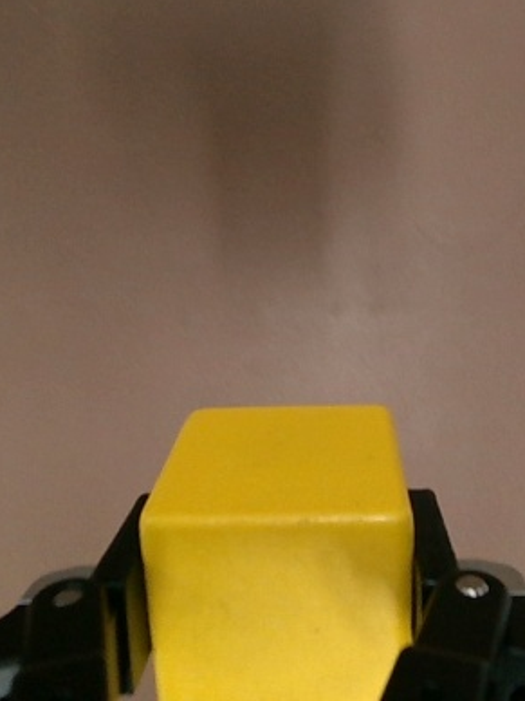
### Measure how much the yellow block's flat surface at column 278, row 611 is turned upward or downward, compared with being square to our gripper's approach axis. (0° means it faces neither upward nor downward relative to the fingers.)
2 degrees downward

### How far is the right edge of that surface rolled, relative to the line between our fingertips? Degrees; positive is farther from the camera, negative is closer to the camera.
0

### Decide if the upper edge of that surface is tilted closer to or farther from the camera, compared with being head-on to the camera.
closer to the camera

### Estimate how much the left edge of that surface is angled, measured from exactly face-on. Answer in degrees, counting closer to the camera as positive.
-4

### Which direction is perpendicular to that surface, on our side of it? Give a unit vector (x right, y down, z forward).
[-0.09, 0.27, -0.96]

